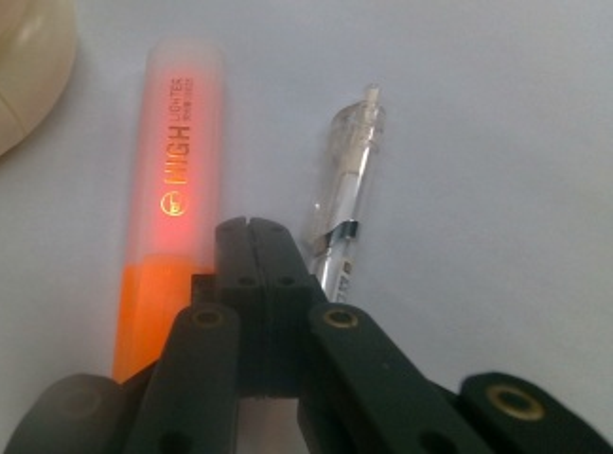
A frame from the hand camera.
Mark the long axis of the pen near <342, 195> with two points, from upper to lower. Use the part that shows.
<365, 84> and <321, 298>
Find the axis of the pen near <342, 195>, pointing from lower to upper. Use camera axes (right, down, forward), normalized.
x=0.20, y=-0.87, z=0.45
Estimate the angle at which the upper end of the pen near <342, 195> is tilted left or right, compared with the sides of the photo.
Right by 12°.
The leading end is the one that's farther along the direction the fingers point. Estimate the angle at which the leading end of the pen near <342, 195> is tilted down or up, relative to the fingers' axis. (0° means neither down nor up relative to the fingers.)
Up by 48°.
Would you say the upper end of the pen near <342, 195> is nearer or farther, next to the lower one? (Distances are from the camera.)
Farther.
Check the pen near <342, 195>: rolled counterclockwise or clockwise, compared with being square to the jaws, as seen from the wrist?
Clockwise.
